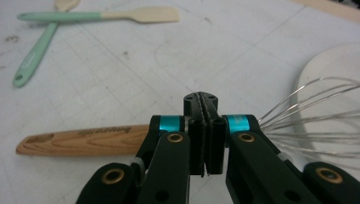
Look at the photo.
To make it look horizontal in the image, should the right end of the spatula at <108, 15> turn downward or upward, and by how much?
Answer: Turn it down by 1 deg.
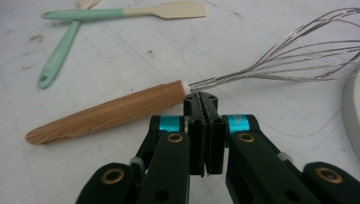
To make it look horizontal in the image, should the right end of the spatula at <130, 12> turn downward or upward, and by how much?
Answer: Turn it down by 1 deg.
